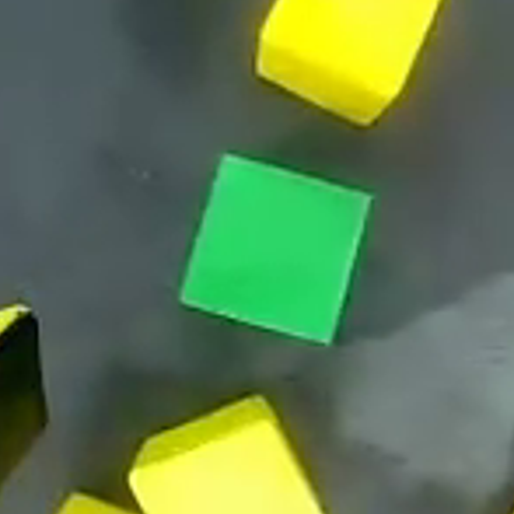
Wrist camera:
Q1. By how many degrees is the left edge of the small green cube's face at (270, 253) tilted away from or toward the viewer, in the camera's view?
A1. Toward by 3°.

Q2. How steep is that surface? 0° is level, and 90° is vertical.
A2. 1°.

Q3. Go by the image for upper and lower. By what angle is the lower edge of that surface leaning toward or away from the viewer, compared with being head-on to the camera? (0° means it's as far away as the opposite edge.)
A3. Toward by 2°.

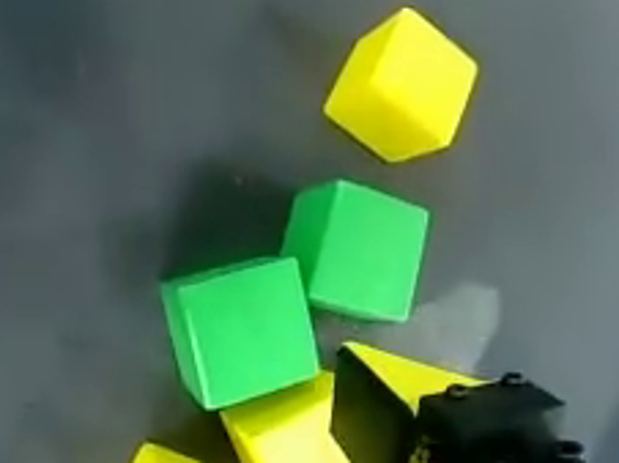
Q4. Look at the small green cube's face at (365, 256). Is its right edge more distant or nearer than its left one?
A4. More distant.

